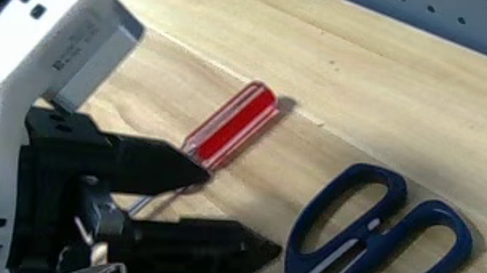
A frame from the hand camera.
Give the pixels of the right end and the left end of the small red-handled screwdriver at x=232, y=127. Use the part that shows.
x=273, y=92 and x=192, y=161
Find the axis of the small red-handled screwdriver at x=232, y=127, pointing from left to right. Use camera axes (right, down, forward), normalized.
[0.73, -0.63, 0.26]
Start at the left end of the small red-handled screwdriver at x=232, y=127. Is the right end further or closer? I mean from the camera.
Further
